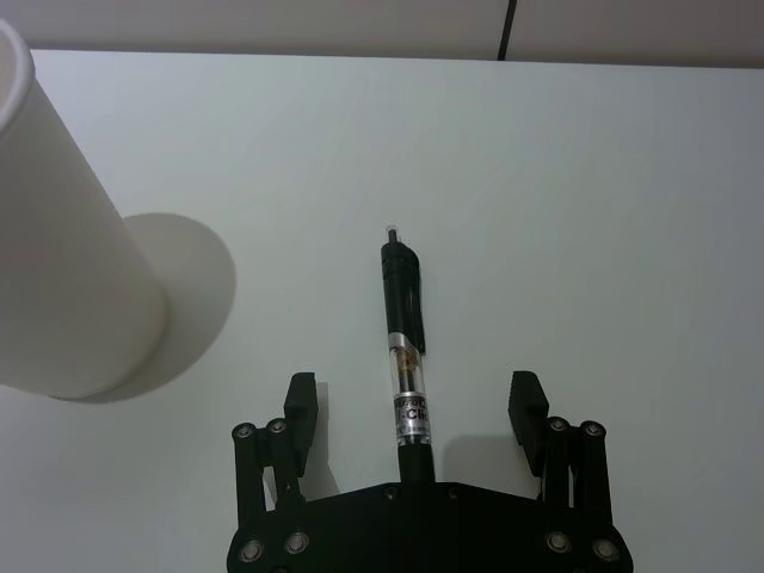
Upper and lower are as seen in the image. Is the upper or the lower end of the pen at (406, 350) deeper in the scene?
The upper end
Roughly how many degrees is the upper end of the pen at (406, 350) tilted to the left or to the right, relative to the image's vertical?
4 degrees to the left
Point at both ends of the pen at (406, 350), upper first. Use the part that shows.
(397, 226) and (416, 481)
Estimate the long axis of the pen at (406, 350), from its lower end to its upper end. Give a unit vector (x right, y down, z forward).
x=-0.04, y=-0.87, z=0.50
